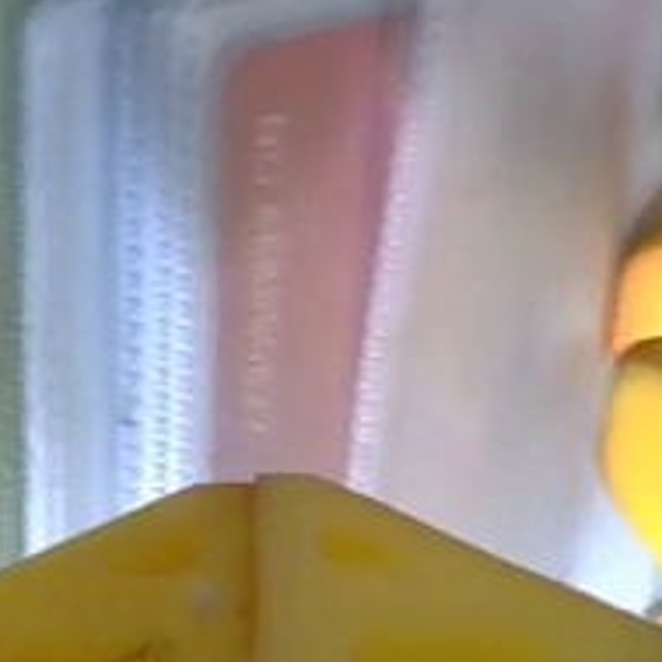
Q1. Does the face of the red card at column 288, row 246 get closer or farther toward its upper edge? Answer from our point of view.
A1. closer

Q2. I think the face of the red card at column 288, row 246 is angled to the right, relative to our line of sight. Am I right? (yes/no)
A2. yes

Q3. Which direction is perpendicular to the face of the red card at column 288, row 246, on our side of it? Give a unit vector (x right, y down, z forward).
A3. [0.70, 0.35, -0.62]

